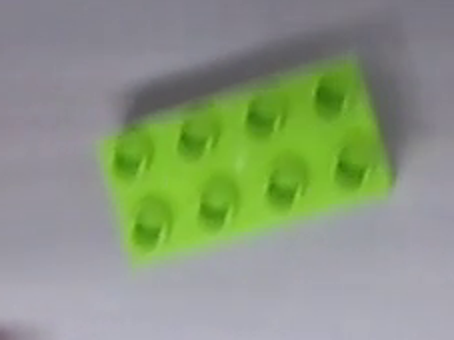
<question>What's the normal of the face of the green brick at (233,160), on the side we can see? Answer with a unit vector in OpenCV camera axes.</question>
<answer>(-0.21, 0.03, -0.98)</answer>
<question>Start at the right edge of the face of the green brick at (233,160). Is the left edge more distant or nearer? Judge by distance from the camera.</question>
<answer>more distant</answer>
